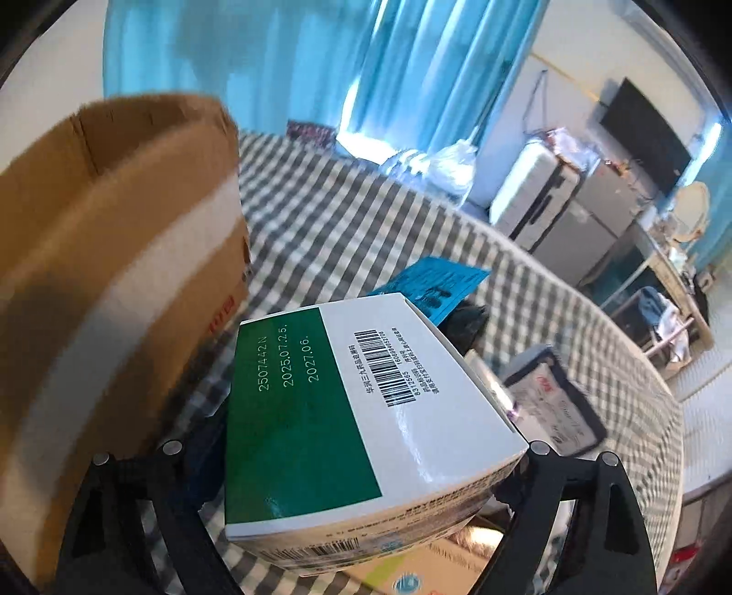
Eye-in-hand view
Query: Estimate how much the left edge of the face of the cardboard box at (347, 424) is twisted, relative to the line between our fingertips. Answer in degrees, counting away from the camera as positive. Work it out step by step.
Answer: Normal (right, down, forward): (-0.04, -0.87, -0.49)
Line between the fingertips: (1.00, 0.01, 0.05)
Result: 4
